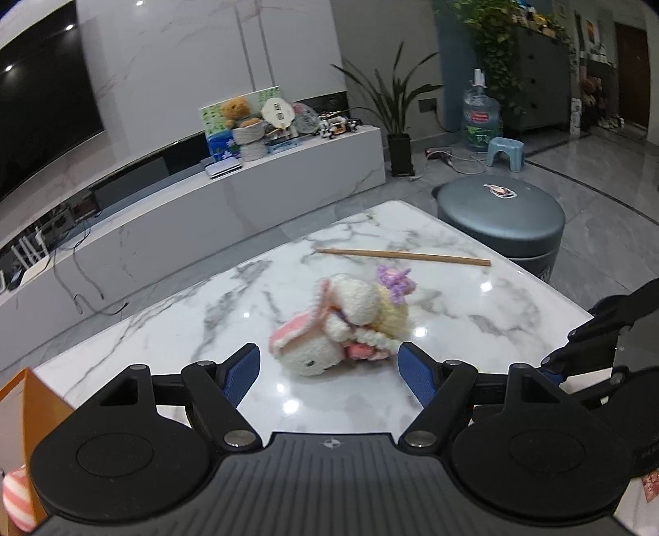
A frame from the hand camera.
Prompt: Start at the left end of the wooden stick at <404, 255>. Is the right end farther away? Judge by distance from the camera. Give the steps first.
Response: Ends: right <491, 262>; left <316, 250>
Axis, left to right (right, down, forward): (0.93, 0.07, -0.37)
Result: No.

